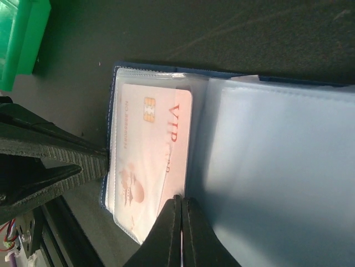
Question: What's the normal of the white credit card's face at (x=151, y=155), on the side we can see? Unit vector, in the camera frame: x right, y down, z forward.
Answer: x=-0.70, y=0.05, z=-0.71

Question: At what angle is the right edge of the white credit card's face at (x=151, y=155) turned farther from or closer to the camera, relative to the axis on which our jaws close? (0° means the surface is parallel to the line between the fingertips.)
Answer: 44° closer to the camera

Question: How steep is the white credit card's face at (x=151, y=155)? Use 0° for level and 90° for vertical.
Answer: 3°

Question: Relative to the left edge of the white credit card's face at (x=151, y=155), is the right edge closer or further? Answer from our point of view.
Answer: Closer

